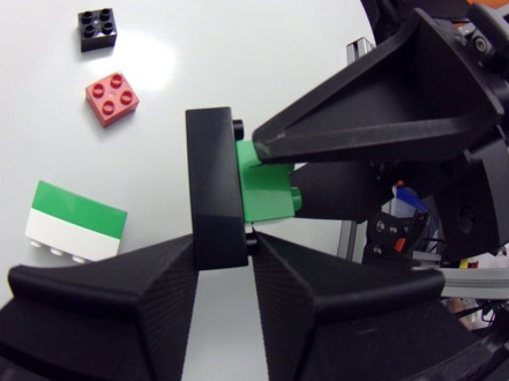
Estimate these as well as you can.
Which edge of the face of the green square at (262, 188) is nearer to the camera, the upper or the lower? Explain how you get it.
Normal (right, down, forward): x=0.10, y=-0.14, z=-0.99
Result: Lower
